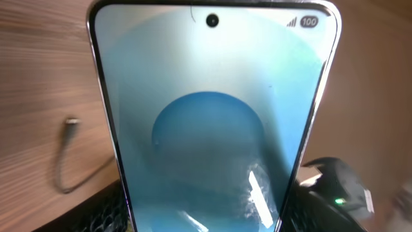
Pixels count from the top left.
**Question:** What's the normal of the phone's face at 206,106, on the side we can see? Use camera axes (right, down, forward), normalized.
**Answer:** [-0.01, 0.41, -0.91]

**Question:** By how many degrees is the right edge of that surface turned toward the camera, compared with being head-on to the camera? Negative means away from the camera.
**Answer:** 0

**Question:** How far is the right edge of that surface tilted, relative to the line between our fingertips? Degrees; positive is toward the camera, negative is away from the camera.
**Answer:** 0

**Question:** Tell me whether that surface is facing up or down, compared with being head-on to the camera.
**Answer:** Down.

